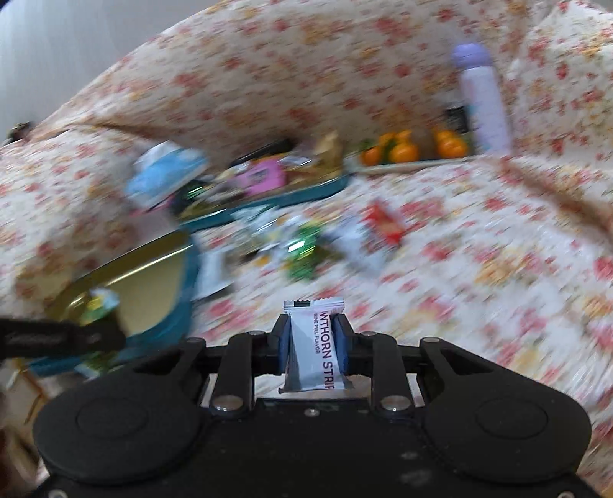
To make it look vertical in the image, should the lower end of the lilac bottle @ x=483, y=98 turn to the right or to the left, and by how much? Turn it 16° left
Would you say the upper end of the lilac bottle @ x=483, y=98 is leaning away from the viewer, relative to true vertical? Yes
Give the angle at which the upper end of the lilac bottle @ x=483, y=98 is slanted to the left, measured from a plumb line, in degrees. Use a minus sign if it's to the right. 10
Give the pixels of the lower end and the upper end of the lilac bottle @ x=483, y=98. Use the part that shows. x=497, y=155 and x=464, y=43
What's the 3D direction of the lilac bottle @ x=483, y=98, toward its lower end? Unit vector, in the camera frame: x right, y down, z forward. (0.31, 0.90, 0.30)
